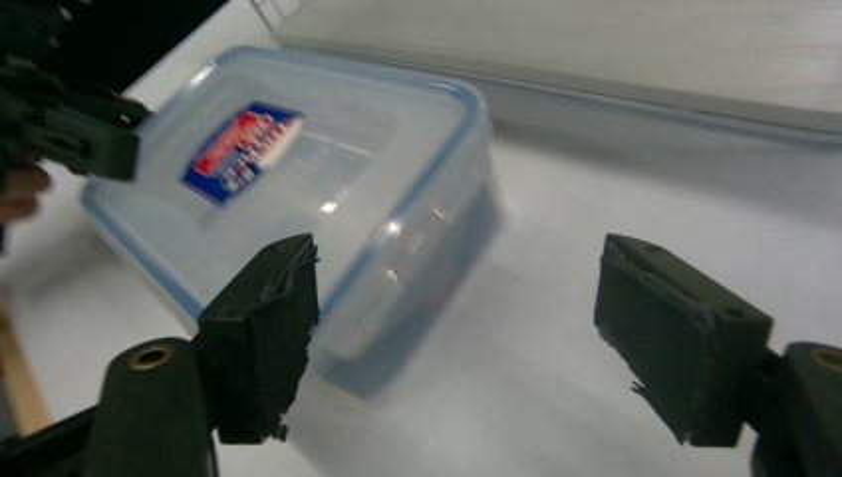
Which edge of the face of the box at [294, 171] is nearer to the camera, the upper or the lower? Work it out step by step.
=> Normal (right, down, forward): x=-0.32, y=-0.51, z=-0.80
Result: Lower
